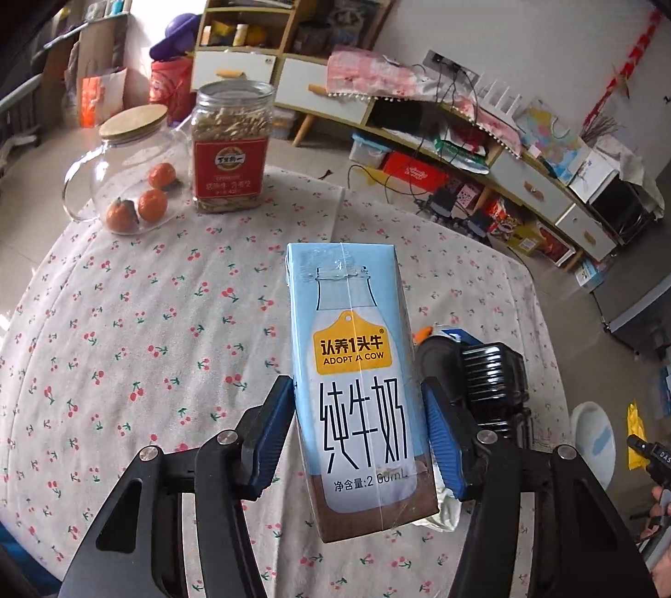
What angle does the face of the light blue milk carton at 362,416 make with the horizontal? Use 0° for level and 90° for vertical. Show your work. Normal (right, down, forward): x=0.03, y=-0.29, z=-0.96
Up: x=0.27, y=-0.55, z=-0.79
Result: 22 deg.
